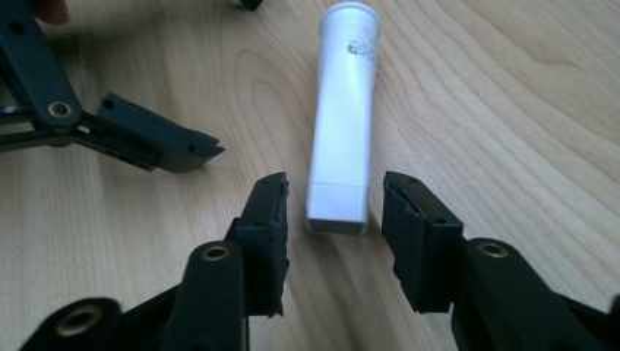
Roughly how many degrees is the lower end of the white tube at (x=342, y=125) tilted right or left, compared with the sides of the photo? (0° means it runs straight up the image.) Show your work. Ends: lower (x=332, y=234); upper (x=353, y=3)
Result: 5° left
